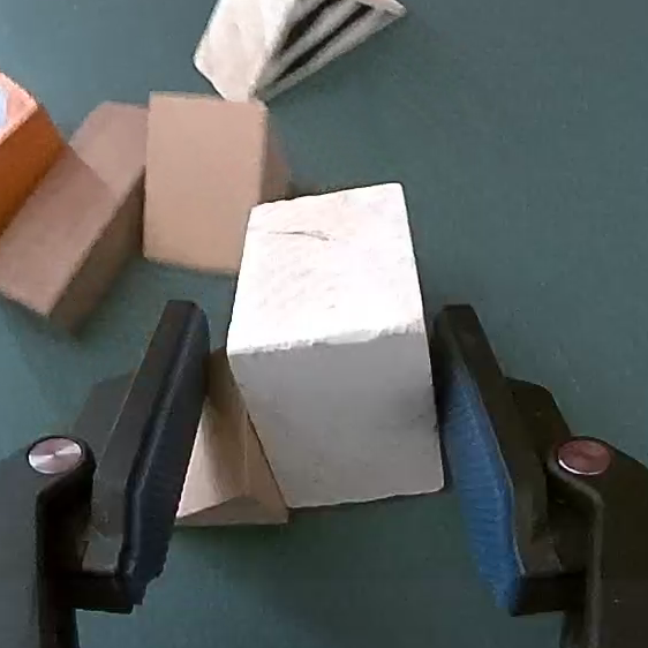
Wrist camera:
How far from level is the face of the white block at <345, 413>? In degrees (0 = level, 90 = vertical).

66°

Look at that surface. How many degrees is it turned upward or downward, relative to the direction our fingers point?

Down by 9°

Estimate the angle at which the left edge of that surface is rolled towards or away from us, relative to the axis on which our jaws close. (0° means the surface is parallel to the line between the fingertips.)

0°

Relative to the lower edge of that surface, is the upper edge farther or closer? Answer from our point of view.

Closer

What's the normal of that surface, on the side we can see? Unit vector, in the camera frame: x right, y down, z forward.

[0.01, 0.63, -0.77]

